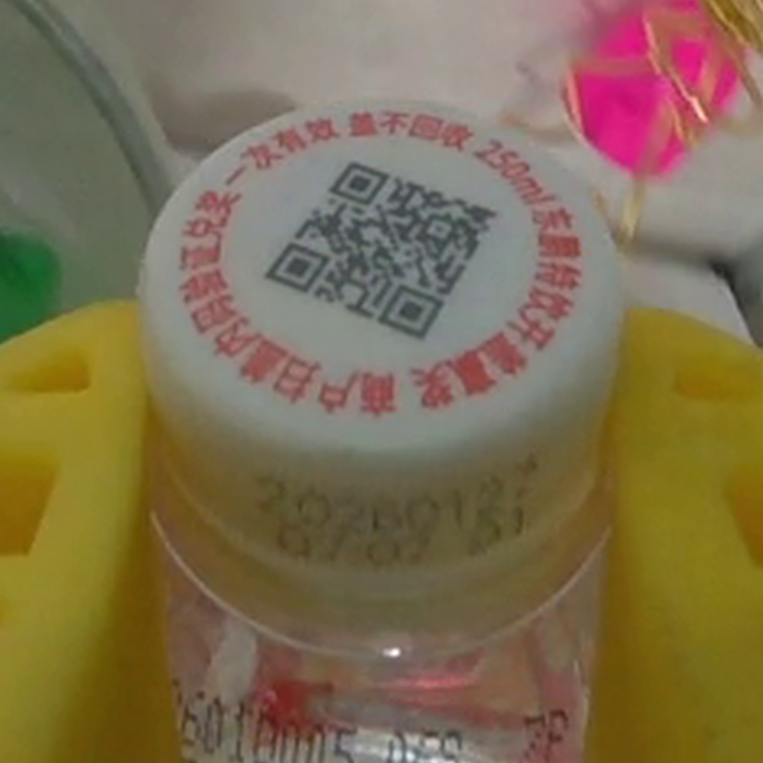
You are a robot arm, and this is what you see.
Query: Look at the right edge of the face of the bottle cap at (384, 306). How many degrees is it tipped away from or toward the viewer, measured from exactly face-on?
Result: Away from the viewer by 1°
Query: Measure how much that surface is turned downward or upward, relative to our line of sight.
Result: Upward by 43°
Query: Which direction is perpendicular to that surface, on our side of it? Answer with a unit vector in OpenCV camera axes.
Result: x=0.01, y=-0.64, z=-0.77
